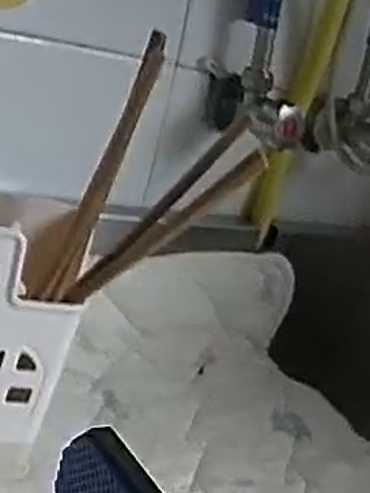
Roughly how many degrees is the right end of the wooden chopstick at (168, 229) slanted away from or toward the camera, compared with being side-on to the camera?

toward the camera by 17 deg

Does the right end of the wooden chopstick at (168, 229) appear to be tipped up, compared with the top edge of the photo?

yes

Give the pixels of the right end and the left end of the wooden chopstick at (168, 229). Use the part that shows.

(266, 157) and (66, 297)

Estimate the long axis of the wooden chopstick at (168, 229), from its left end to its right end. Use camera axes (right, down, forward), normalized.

[0.81, -0.52, -0.28]

